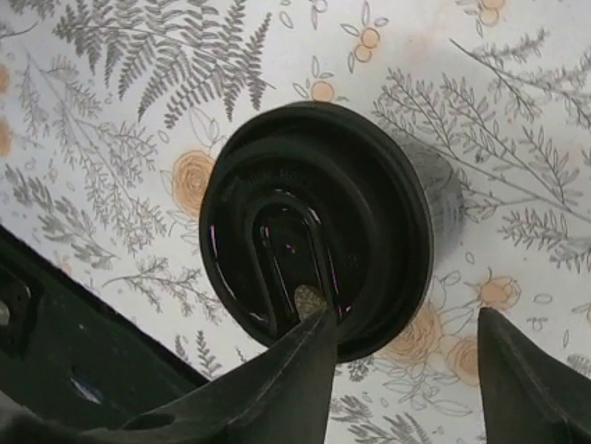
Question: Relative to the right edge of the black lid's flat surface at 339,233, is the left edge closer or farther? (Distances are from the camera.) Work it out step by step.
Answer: Normal (right, down, forward): [-0.55, 0.19, -0.81]
Result: Farther.

